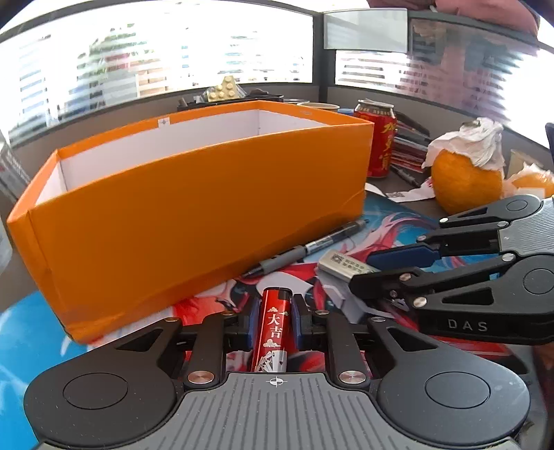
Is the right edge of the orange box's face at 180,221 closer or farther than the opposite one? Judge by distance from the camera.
farther
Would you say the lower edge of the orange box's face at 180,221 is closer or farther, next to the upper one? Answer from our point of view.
farther
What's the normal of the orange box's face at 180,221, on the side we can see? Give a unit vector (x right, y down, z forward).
(0.58, 0.41, -0.70)
